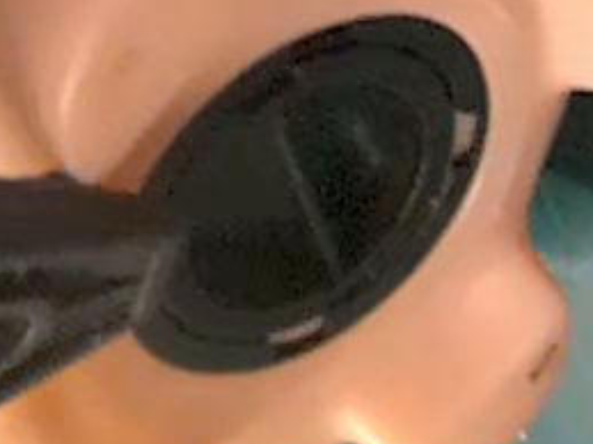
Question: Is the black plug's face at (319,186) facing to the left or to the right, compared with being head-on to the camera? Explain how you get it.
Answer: Normal (right, down, forward): [0.41, 0.47, -0.78]
Result: to the right

